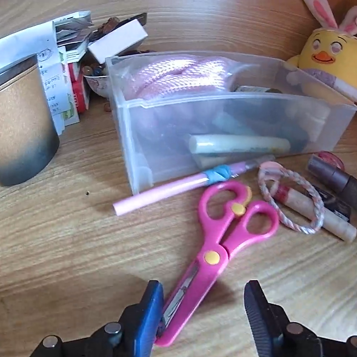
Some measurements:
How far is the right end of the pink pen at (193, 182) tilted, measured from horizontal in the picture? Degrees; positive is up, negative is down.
18

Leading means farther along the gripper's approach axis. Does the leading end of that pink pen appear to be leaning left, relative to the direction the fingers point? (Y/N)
N

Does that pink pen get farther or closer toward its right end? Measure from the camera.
farther

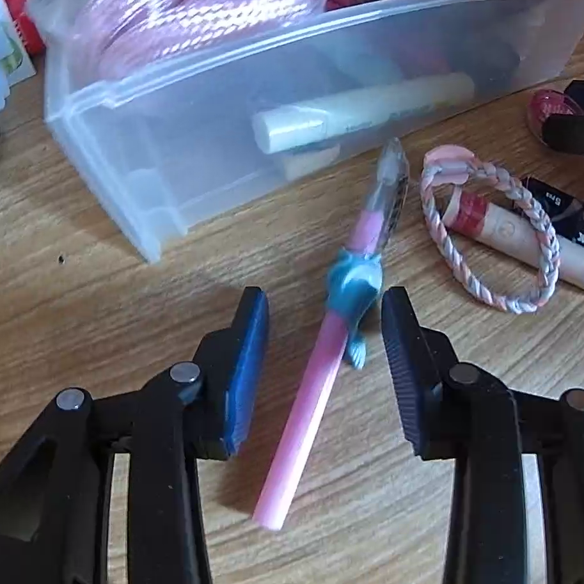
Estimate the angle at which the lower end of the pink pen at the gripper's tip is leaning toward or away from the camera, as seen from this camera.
toward by 16 degrees

